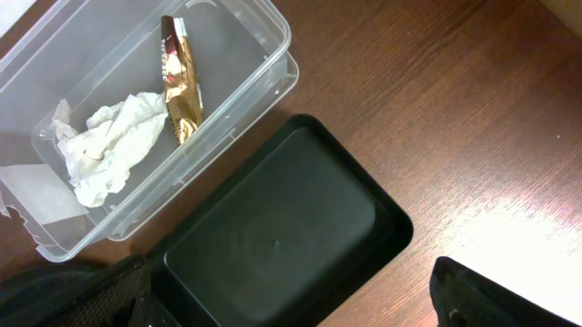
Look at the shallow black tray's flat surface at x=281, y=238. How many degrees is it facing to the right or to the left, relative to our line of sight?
Left by 6°.

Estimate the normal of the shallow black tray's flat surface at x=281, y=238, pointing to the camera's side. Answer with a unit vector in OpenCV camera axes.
[-0.07, -0.02, -1.00]

